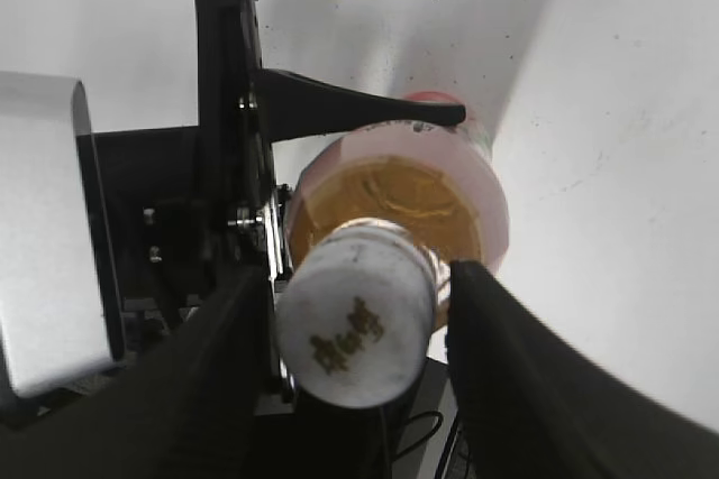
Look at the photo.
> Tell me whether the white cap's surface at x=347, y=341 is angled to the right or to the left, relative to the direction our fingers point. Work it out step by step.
Normal (right, down, forward): [-0.19, 0.25, -0.95]
Fingers: [-0.02, -0.49, 0.87]
Result: To the left
